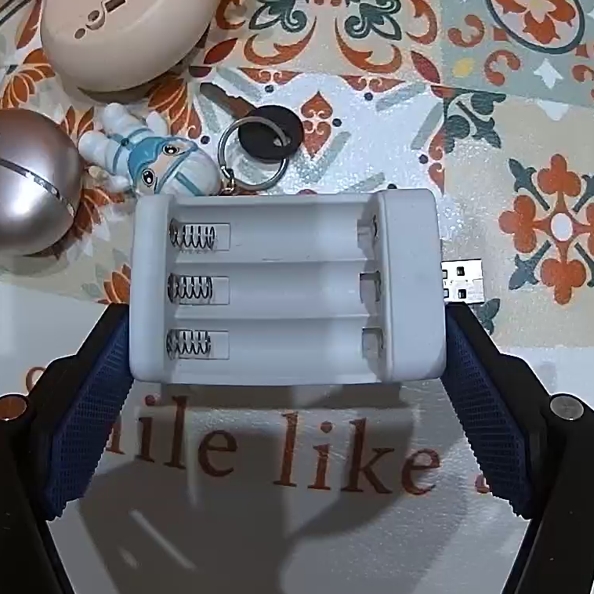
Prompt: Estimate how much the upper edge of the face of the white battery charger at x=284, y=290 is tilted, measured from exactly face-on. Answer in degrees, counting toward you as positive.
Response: -6

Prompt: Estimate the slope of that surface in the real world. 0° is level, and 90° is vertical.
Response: 4°

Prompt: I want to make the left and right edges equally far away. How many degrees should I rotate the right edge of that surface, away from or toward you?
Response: turn it 1° toward me

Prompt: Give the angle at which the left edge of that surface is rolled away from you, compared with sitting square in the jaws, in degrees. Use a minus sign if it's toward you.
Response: -1

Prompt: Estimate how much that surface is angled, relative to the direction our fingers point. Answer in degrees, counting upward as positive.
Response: 33

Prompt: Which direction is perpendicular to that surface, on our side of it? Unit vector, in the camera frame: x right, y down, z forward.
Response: x=0.04, y=-0.09, z=-0.99

